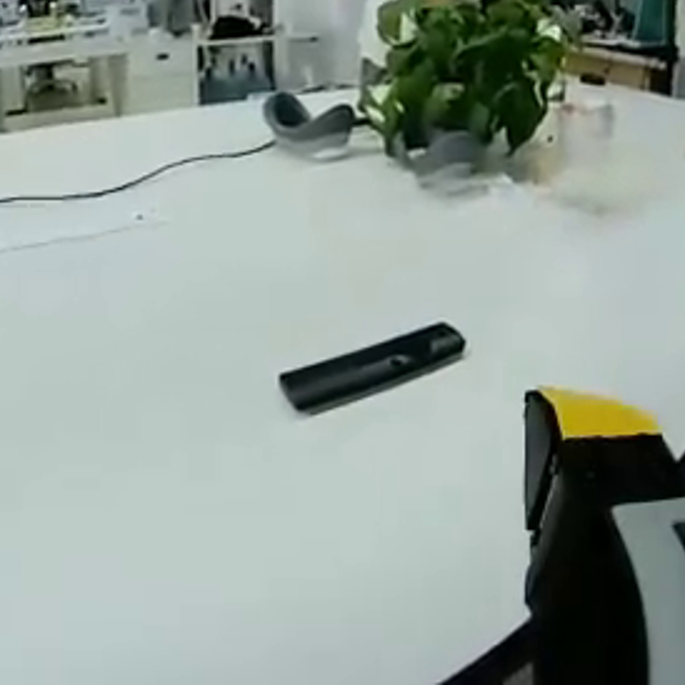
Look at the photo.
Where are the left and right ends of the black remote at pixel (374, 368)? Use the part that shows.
(284, 397) and (462, 334)

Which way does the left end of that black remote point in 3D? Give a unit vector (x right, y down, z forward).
x=-0.88, y=0.27, z=-0.38

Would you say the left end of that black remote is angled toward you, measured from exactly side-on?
Yes.

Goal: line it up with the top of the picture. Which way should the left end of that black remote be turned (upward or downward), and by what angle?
Turn it 19° up.

